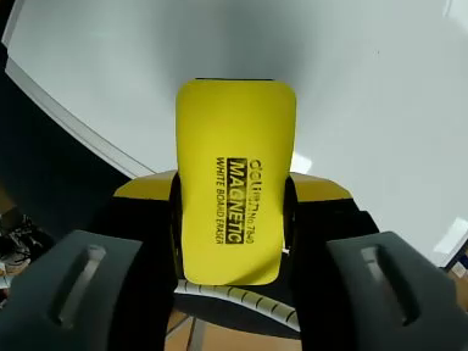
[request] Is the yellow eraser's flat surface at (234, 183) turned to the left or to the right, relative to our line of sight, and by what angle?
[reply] 2 degrees right.
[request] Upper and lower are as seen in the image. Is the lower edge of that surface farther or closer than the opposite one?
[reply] Farther.
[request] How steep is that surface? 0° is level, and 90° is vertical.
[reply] 8 degrees.
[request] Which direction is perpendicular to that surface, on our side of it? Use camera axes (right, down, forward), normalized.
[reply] x=0.04, y=0.33, z=-0.94
